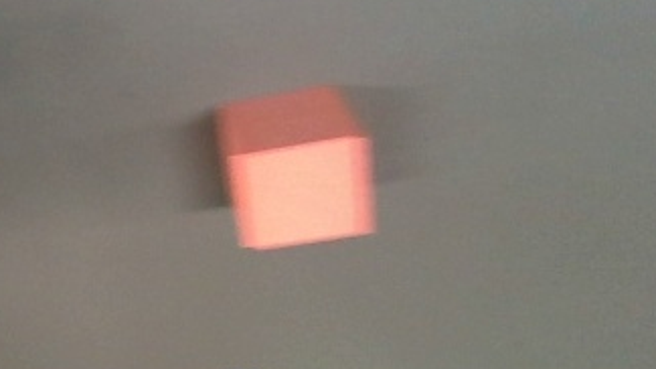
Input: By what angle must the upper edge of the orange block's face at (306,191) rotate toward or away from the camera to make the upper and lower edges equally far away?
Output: Turn it 34 degrees away from the camera
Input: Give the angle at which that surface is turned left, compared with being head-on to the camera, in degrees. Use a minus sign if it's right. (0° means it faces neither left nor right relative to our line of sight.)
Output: -16
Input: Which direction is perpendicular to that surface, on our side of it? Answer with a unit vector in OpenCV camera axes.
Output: x=0.26, y=0.53, z=-0.81
